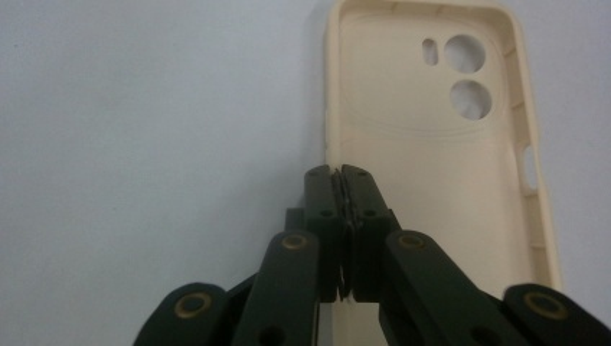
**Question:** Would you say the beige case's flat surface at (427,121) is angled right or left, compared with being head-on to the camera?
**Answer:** right

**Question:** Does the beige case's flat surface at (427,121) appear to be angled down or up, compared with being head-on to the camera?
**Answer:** up

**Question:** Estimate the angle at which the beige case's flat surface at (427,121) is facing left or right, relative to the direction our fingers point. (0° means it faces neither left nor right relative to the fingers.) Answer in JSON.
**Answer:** {"direction": "right", "degrees": 8}

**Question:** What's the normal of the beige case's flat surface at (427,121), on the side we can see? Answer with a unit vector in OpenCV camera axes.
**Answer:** [0.12, -0.16, -0.98]

